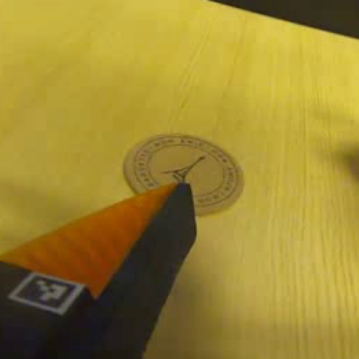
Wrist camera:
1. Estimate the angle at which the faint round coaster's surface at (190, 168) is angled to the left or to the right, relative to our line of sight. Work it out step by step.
Normal (right, down, forward): (0.12, -0.60, -0.79)
Result: 10° right
